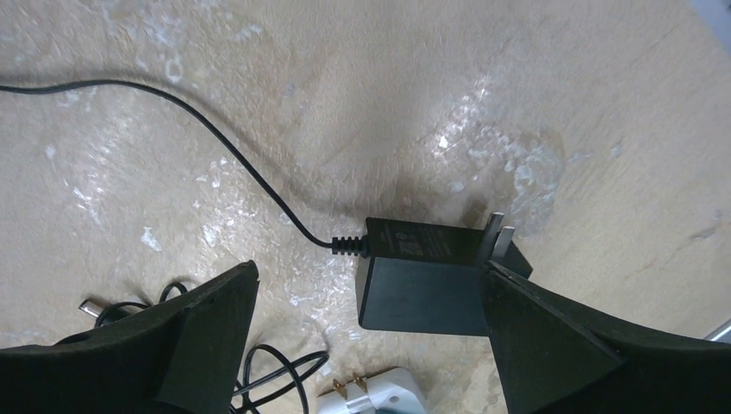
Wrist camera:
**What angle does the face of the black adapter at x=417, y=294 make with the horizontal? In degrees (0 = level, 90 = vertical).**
2 deg

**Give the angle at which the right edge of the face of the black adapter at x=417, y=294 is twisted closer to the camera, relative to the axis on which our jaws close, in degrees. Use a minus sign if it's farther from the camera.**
-4

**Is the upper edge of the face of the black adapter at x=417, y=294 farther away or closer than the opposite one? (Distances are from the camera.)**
Closer

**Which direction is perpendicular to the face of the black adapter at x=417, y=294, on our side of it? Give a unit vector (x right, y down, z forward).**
[0.06, 0.46, -0.88]

